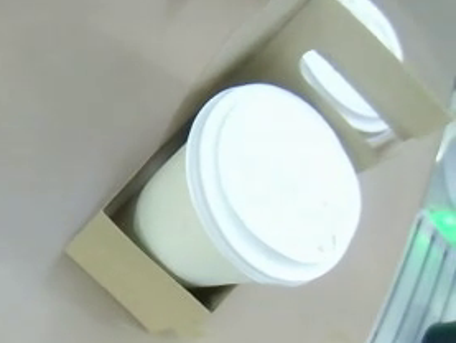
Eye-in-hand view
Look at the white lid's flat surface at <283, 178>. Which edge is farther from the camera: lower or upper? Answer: upper
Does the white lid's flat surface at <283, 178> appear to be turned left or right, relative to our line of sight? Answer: right
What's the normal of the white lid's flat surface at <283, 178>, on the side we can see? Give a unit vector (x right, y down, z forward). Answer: x=0.47, y=-0.31, z=-0.83
